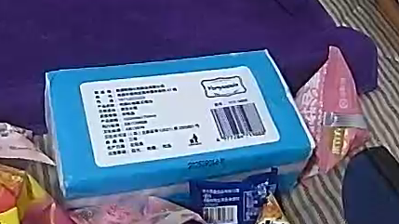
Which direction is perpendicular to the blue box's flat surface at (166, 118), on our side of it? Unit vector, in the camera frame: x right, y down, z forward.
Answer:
x=0.18, y=-0.62, z=-0.77
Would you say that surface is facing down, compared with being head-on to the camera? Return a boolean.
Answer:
False
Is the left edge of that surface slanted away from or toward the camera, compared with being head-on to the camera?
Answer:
Toward the camera.
